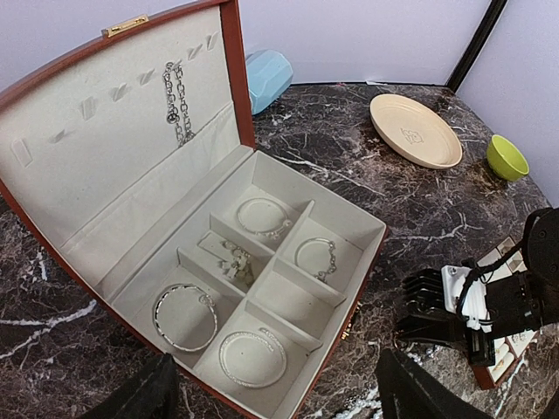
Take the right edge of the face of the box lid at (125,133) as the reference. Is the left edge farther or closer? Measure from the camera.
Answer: Closer
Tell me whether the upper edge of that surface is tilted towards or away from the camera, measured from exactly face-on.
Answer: Towards
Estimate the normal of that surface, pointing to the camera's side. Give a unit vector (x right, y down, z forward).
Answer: [0.87, 0.34, -0.37]
